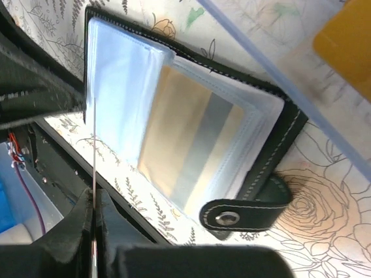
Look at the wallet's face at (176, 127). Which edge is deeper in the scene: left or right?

Left

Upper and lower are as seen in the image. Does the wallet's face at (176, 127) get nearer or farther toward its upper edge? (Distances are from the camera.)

Nearer

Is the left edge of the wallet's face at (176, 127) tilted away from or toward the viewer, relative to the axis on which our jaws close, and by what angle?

Away by 52 degrees

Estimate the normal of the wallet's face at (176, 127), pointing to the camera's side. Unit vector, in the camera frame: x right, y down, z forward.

[-0.60, 0.32, -0.74]

